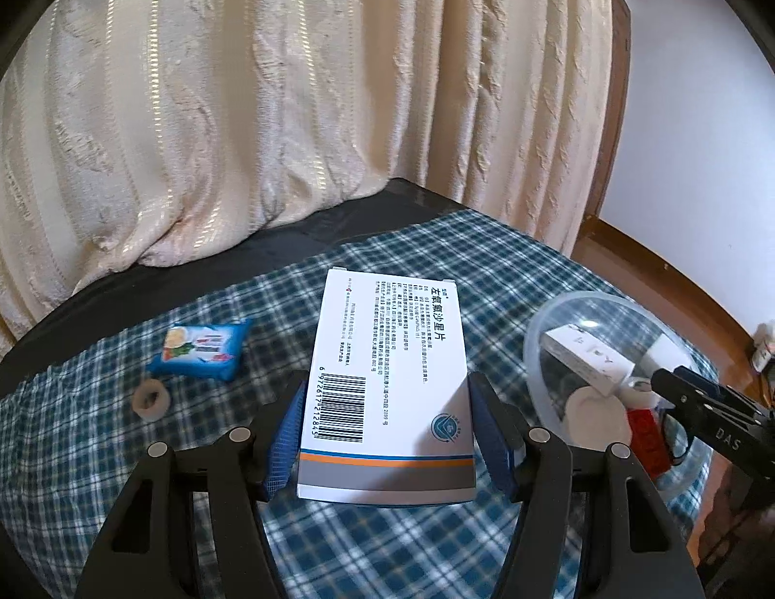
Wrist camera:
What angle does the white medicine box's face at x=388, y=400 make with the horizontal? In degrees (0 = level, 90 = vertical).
13°
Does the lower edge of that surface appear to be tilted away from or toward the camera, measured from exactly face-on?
Toward
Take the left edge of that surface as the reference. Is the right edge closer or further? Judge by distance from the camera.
Further
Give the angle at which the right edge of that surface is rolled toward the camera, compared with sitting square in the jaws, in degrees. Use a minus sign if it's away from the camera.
-7
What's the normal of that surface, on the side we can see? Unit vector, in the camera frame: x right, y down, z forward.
(0.14, -0.60, -0.79)
